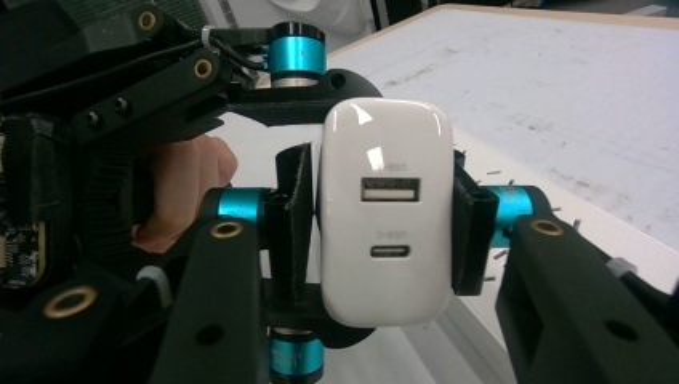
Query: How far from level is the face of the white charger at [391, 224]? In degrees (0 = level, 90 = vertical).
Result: 56 deg
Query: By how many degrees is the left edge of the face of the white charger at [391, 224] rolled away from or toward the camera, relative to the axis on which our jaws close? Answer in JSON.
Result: {"direction": "toward", "degrees": 1}
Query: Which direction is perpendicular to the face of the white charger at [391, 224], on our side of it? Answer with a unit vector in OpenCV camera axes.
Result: (0.02, 0.05, -1.00)
